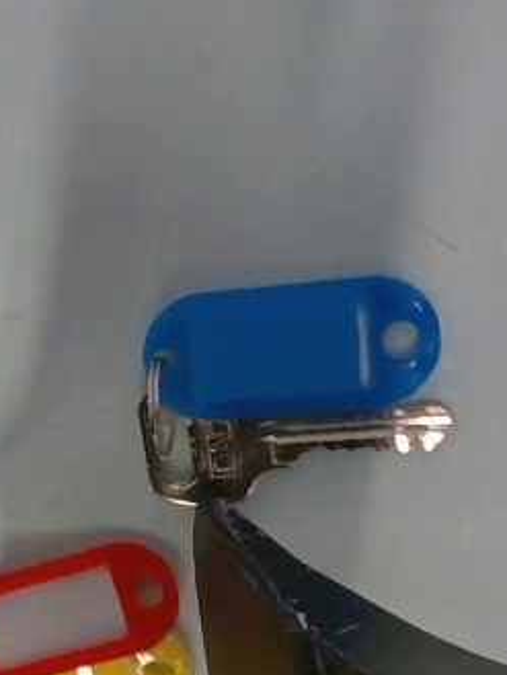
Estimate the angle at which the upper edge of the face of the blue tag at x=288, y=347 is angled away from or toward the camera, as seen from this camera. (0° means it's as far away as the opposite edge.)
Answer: 7 deg toward the camera
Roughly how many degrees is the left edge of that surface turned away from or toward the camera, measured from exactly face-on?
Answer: 3 deg away from the camera
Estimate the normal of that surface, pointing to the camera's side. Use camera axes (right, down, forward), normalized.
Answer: x=-0.09, y=0.10, z=-0.99
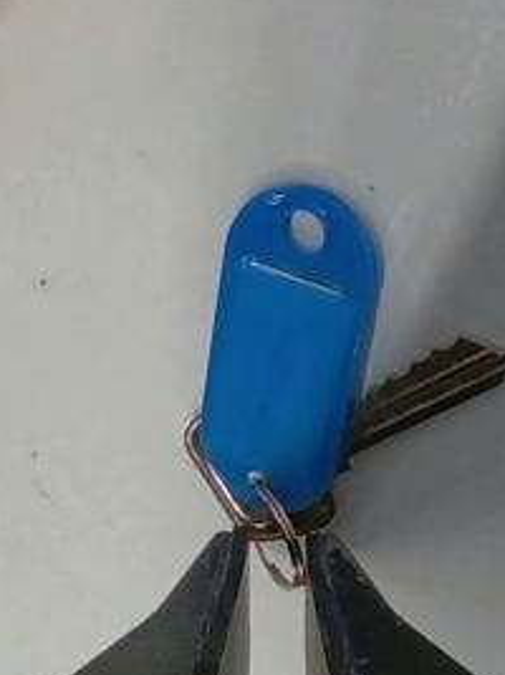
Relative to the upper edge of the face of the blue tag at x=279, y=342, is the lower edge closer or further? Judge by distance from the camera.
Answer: Further
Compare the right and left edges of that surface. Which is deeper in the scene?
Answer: The left edge
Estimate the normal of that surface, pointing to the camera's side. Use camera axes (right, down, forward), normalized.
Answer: x=-0.48, y=0.26, z=-0.84
